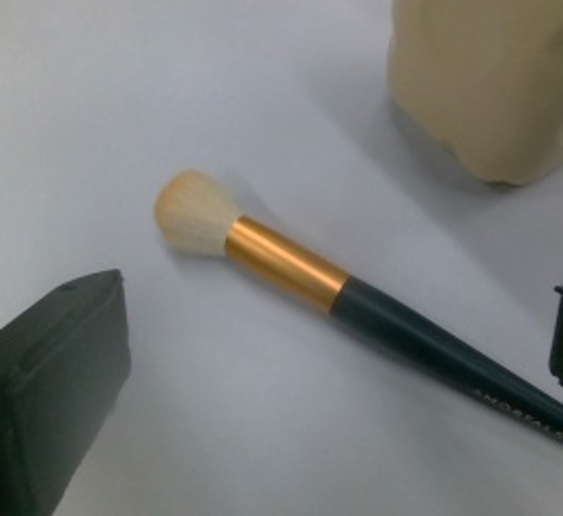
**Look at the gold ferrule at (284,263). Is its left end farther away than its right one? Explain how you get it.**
Ends: left (230,231); right (337,294)
Axis, right to left (right, down, forward): x=-0.84, y=-0.50, z=0.20
Result: yep

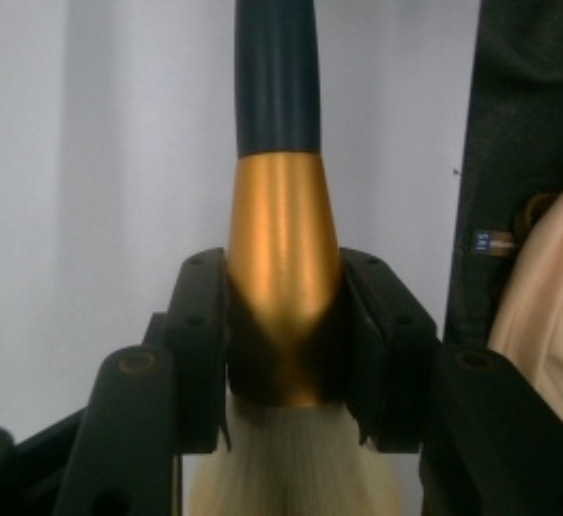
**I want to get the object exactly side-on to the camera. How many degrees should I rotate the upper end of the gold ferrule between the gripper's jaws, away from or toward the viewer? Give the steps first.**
Ends: upper (281,152); lower (288,405)
Axis, lower to upper (right, down, forward): x=-0.03, y=-1.00, z=-0.06
Result: turn it away from the viewer by 6°

